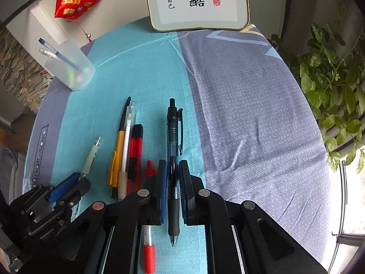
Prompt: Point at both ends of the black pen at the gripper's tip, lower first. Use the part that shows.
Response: x=172, y=246 and x=175, y=98

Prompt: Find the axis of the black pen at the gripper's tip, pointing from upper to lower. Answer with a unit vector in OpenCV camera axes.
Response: (0.00, 0.95, -0.30)

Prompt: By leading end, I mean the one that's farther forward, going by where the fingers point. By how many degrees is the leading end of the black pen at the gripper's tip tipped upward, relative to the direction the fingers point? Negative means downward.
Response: 54

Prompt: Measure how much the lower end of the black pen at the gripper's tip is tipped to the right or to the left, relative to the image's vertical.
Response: 1° to the left

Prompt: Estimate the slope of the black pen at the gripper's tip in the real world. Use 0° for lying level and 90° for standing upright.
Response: 3°

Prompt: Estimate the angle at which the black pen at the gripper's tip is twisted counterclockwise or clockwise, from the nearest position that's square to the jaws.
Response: 1° clockwise

